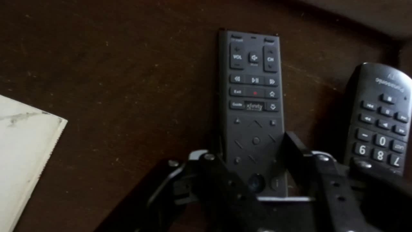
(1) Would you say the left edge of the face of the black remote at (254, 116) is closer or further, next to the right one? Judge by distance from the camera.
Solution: Closer.
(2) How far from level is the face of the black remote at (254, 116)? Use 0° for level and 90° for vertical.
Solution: 5°.
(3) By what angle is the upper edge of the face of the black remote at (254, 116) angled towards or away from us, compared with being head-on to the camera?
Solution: Away by 11°.
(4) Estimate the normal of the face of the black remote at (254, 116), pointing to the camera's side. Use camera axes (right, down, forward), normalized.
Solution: [0.14, -0.18, -0.97]
